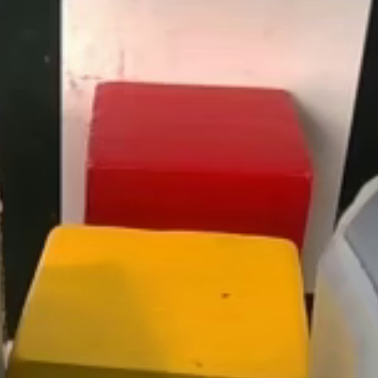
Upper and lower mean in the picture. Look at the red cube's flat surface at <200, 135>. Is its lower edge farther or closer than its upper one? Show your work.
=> Normal (right, down, forward): x=0.09, y=-0.88, z=-0.47
Result: Closer
